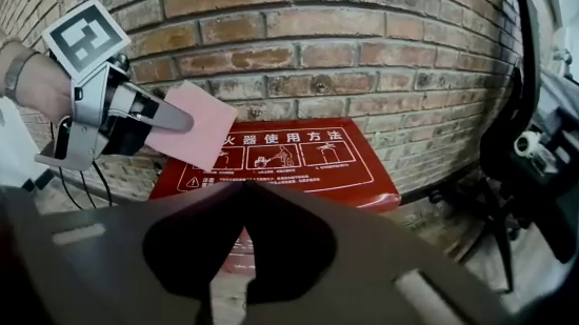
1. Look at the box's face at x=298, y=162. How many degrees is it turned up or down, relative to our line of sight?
Up by 38°.
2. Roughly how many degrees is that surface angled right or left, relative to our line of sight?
Right by 8°.
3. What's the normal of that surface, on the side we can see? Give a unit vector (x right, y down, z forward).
x=0.07, y=-0.61, z=-0.79
